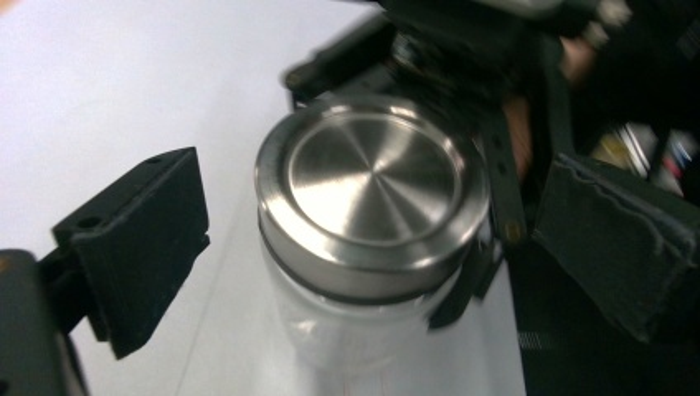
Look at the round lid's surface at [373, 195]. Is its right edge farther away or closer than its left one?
farther away
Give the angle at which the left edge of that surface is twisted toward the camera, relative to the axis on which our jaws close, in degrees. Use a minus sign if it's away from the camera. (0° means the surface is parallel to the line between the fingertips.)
5
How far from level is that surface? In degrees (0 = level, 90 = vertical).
1°
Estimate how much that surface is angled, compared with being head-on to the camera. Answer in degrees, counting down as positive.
-34
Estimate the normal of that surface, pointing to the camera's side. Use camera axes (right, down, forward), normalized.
[0.08, -0.55, -0.83]
